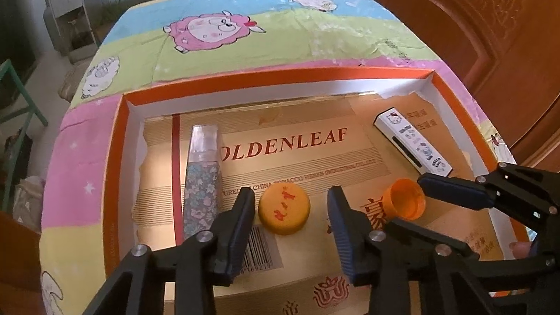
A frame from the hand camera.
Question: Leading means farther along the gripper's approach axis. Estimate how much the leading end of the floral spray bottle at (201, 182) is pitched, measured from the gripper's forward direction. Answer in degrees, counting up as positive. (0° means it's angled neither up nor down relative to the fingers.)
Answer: 36

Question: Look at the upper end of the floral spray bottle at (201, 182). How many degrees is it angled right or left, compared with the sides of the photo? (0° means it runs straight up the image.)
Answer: 4 degrees right

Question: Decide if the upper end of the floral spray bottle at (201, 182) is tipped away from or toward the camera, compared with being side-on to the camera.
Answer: away from the camera

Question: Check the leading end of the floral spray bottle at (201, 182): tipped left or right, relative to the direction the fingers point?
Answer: left

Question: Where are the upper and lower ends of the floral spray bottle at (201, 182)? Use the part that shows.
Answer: (207, 124) and (199, 240)

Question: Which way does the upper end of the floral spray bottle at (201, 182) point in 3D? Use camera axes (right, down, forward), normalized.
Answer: x=-0.10, y=-0.83, z=0.55

